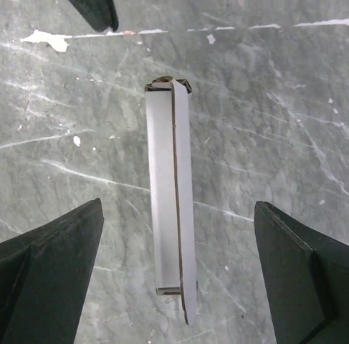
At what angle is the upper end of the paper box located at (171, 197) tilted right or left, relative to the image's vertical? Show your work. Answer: Ends: upper (165, 76); lower (178, 325)
Result: Left by 3°
